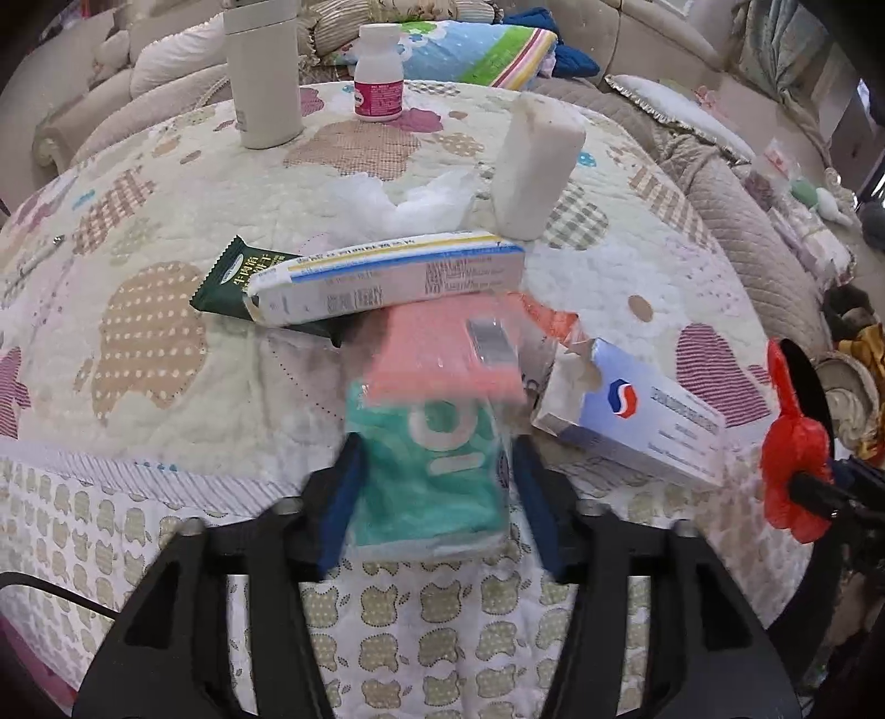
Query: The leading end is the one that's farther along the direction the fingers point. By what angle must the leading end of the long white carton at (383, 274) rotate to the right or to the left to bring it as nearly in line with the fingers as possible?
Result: Turn it 65° left.
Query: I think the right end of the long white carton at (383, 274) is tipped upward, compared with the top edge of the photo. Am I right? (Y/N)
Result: Y
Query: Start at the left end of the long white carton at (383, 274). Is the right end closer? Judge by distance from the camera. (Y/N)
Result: N
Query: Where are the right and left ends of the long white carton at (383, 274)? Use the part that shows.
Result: (525, 256) and (244, 305)
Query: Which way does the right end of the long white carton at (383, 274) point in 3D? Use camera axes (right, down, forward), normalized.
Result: (0.89, -0.24, 0.40)
